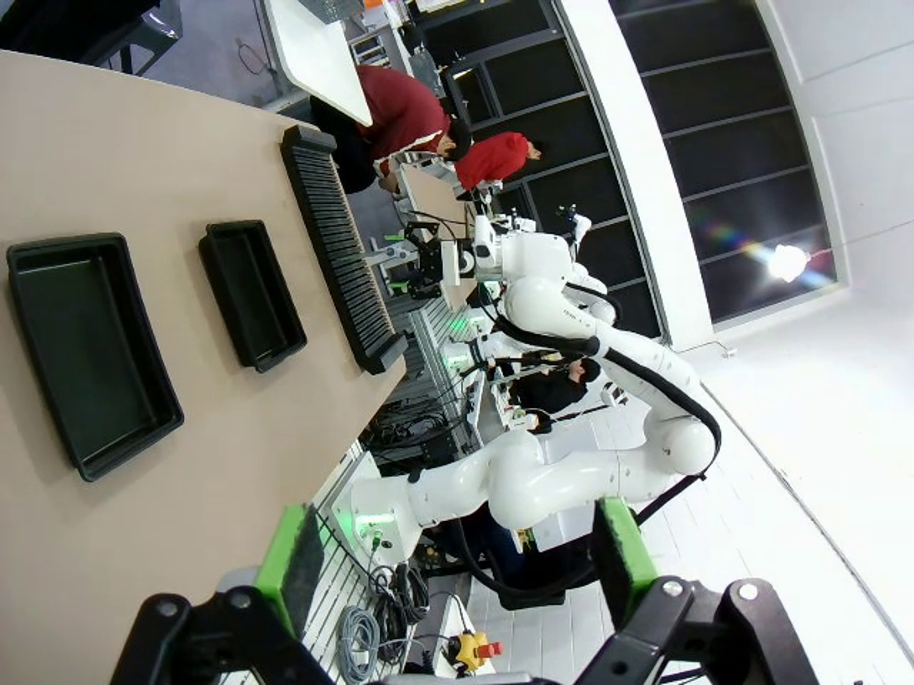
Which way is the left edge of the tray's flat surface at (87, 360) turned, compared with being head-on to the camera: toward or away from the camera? toward
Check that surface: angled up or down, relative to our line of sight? up
